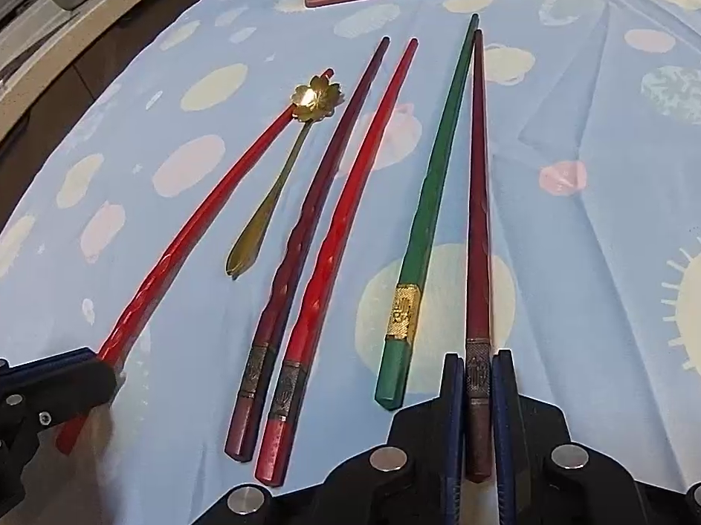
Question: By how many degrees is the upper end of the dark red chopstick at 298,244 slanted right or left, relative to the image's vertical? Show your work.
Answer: Ends: upper 388,37; lower 236,460
Result: right by 20 degrees

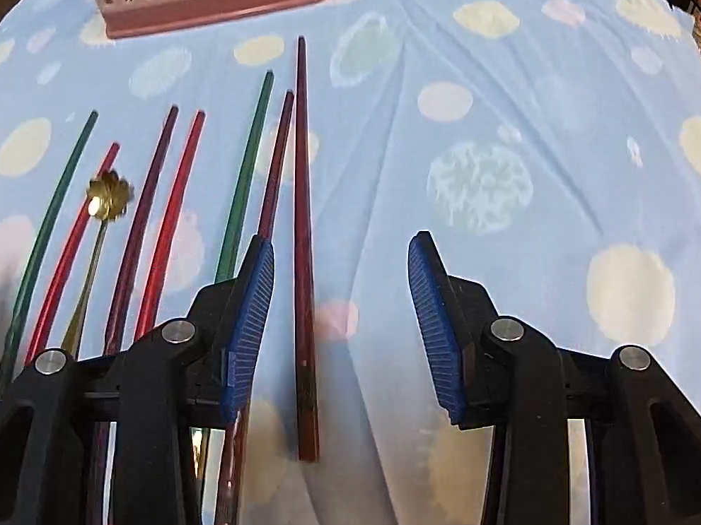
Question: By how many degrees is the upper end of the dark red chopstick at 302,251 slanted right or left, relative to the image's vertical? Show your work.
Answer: Ends: upper 302,37; lower 309,461
Result: left by 1 degree

